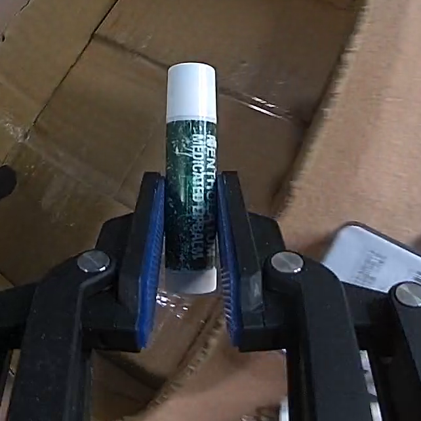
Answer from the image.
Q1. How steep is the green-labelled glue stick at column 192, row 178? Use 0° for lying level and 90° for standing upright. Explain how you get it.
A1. Ends: upper column 194, row 62; lower column 190, row 294
Axis, lower to upper (right, down, forward): (0.01, -1.00, 0.04)
Up: (-0.17, -0.18, -0.97)
Result: 8 degrees

